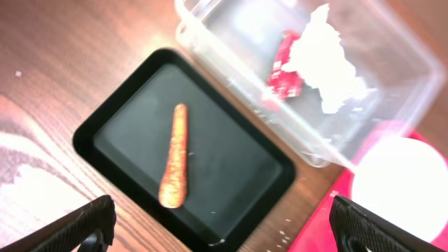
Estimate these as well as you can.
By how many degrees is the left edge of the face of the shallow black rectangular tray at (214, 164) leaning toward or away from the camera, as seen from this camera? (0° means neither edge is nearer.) 6 degrees toward the camera.
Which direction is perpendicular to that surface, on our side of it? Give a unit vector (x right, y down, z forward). (0.14, -0.02, -0.99)
